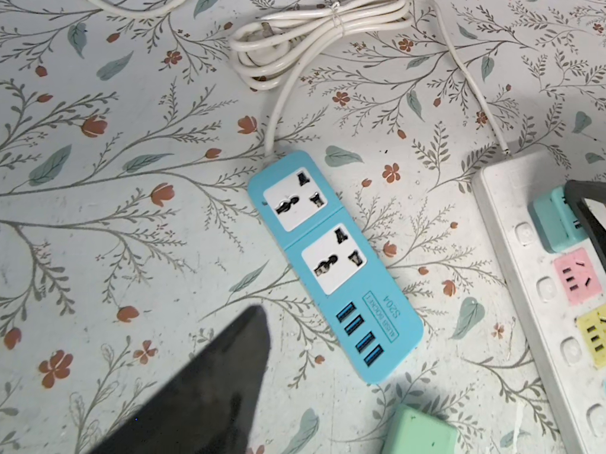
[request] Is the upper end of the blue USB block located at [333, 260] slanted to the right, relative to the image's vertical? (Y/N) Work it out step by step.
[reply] Ends: upper [277, 160]; lower [394, 369]
Result: N
